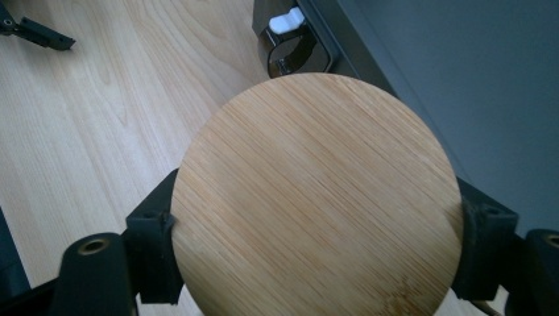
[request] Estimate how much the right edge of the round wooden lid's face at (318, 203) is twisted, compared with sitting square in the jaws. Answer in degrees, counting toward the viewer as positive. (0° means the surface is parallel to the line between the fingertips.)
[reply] 0
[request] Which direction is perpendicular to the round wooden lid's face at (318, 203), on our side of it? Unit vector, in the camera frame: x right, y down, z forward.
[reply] (0.00, -0.12, -0.99)
